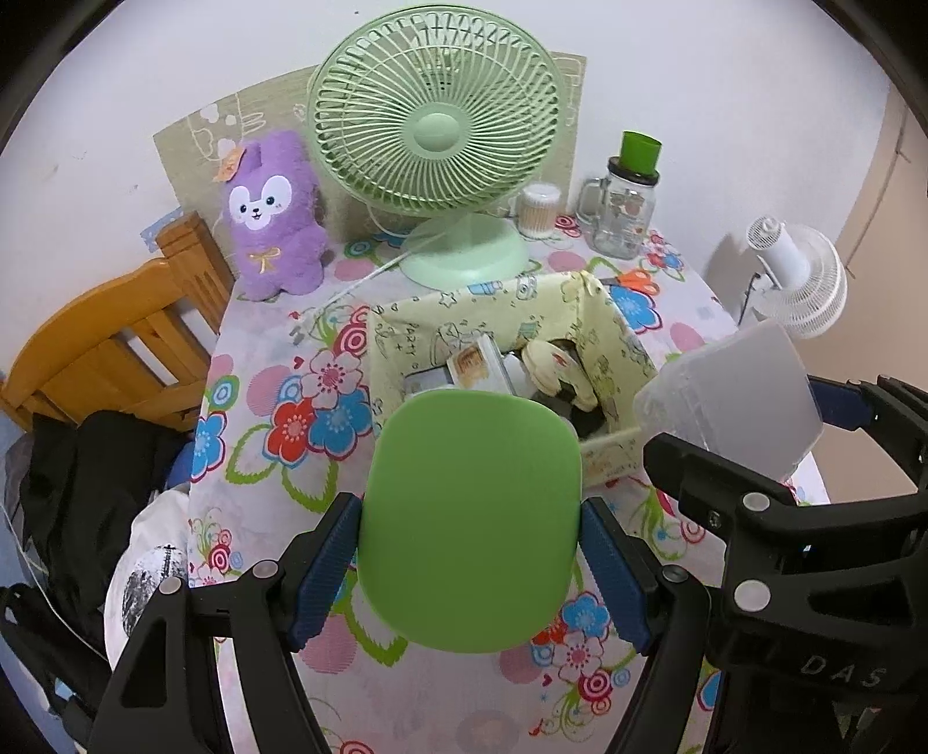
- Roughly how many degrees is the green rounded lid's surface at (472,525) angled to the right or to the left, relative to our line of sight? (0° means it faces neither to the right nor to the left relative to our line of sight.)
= 1 deg right.
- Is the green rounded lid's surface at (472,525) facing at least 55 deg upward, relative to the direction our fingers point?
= No.
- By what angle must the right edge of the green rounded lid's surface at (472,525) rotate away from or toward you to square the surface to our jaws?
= 0 deg.
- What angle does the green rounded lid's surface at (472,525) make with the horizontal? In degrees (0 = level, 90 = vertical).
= 10 deg.
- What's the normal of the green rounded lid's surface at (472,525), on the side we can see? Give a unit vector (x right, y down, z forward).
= x=0.00, y=-0.43, z=-0.90
